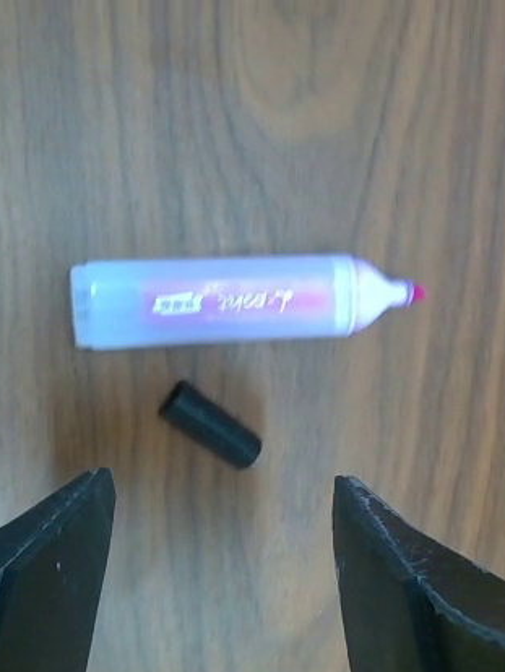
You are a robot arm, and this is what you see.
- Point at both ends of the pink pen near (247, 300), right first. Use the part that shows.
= (422, 292) and (72, 309)
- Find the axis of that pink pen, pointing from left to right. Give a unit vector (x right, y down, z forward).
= [0.96, -0.06, 0.28]
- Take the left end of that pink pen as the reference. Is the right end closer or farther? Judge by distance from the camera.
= Farther.
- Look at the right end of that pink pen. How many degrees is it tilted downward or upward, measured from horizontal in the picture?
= Upward by 3°.
